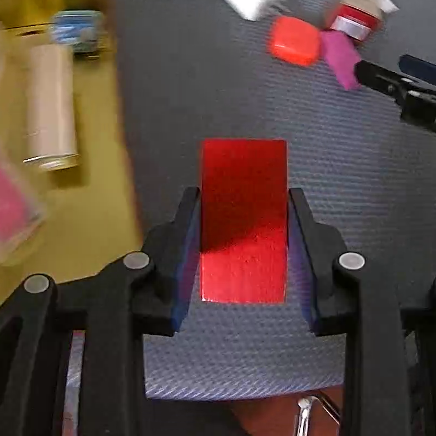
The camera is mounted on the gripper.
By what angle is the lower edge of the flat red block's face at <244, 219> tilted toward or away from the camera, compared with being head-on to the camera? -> 9° away
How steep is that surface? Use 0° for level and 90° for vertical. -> 25°
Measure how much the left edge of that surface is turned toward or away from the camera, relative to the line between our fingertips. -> 2° away
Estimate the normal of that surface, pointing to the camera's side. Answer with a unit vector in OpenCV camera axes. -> x=-0.10, y=0.16, z=-0.98
